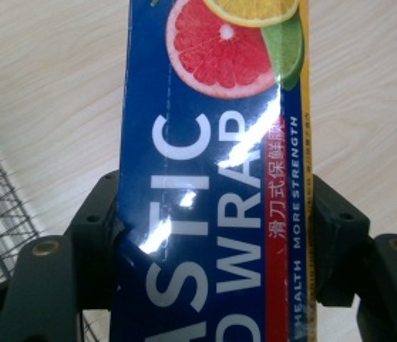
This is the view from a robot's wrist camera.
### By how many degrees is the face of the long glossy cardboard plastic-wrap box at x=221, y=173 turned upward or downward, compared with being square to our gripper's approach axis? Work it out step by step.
Normal (right, down, forward): (0.06, -0.13, -0.99)
Fingers: (-0.07, -0.30, 0.95)
Result: 25° upward

